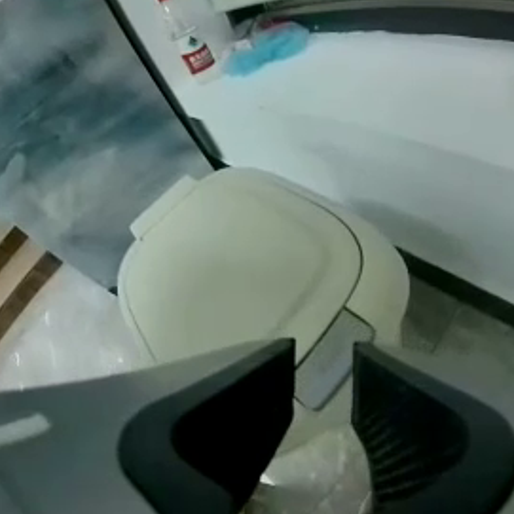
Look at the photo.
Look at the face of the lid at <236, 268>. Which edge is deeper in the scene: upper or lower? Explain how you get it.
Normal (right, down, forward): x=-0.47, y=-0.48, z=-0.74
Result: The upper edge.
